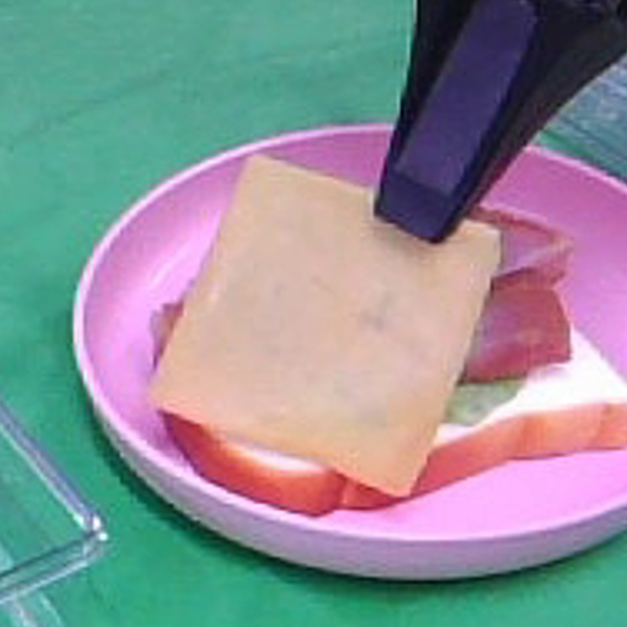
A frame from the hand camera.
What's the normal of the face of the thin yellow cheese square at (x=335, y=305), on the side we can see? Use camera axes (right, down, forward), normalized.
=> x=-0.07, y=-0.39, z=-0.92
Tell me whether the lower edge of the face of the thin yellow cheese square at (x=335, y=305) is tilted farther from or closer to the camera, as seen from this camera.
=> Closer
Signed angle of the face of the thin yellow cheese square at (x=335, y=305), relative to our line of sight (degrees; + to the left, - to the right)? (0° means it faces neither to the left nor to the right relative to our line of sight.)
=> 4
